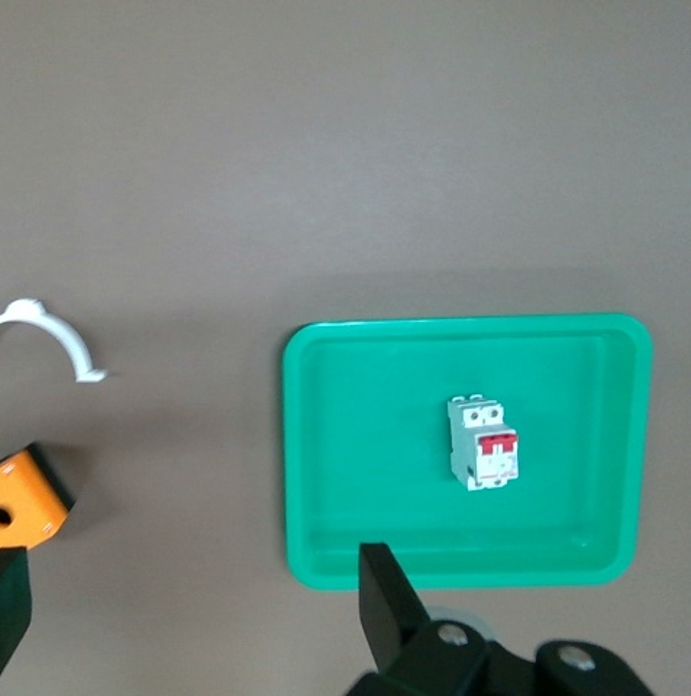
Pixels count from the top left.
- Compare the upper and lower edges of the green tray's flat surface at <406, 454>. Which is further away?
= The lower edge.
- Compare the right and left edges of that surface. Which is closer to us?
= The left edge.
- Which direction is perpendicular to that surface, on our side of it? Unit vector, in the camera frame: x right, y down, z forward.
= (0.17, 0.16, -0.97)
